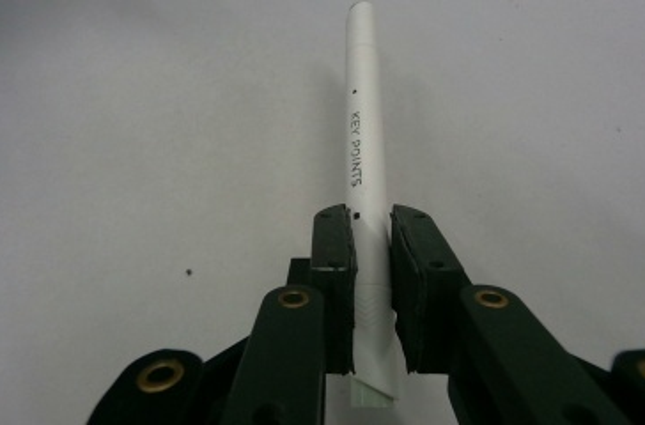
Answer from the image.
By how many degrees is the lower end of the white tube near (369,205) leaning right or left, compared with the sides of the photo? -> right by 3°
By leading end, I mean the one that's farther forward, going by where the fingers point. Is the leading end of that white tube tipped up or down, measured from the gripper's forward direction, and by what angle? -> up by 46°
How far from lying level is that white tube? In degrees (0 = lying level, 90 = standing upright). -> 6°
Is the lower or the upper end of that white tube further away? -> upper
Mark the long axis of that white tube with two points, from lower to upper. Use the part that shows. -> (377,406) and (359,2)
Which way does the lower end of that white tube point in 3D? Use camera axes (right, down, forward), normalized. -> (-0.01, 0.89, -0.45)
